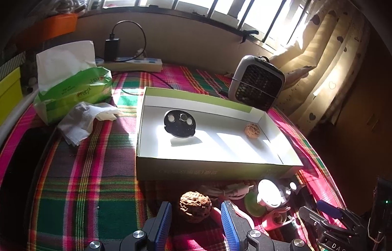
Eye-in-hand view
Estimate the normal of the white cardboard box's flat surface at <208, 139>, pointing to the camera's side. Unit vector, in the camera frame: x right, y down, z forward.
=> [0.30, -0.77, -0.56]
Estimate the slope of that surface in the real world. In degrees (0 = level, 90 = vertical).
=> 1 deg.
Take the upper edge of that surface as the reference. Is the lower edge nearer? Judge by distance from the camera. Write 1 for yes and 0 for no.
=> 1
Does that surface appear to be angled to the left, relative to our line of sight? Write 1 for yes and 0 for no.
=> 0
